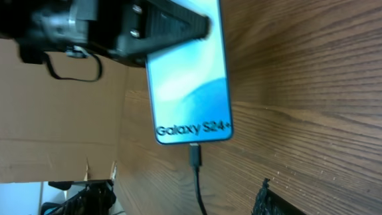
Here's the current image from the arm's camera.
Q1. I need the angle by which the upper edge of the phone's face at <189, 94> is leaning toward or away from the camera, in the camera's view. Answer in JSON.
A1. {"direction": "away", "degrees": 4}

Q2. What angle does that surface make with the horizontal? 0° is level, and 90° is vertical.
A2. 40°

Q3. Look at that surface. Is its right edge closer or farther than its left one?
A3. closer

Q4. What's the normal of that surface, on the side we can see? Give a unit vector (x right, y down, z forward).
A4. x=-0.27, y=-0.01, z=-0.96

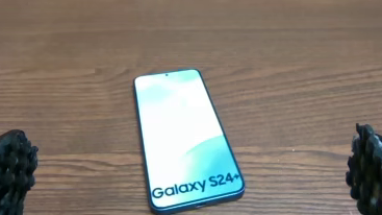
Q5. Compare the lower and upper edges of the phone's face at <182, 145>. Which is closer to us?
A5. lower

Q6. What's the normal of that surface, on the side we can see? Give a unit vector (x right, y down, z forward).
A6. x=0.01, y=-0.72, z=-0.69

